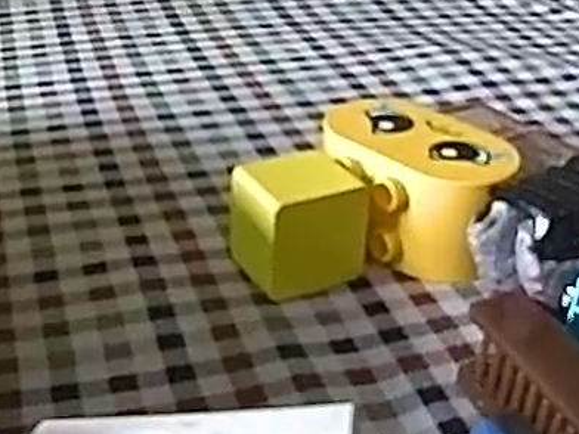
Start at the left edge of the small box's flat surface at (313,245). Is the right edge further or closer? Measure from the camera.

further

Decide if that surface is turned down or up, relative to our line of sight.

down

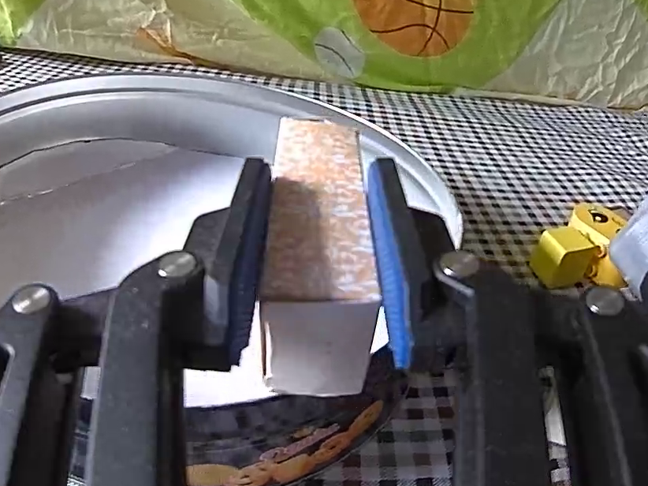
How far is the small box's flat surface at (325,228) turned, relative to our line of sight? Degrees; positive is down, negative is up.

-44

